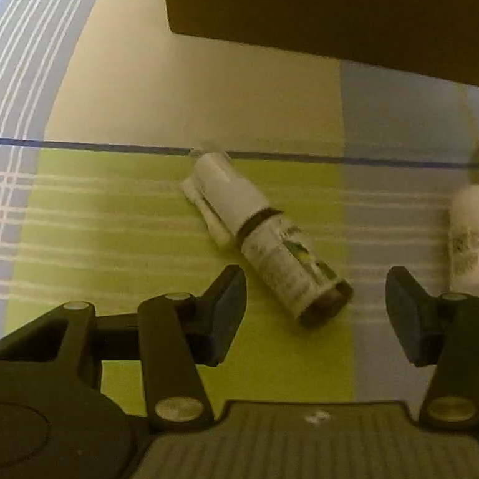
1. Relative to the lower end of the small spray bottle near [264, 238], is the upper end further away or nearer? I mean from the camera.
Further away
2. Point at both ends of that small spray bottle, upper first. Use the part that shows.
[194, 161] and [336, 314]
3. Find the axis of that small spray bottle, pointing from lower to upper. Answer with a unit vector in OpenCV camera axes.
x=-0.58, y=-0.66, z=0.47
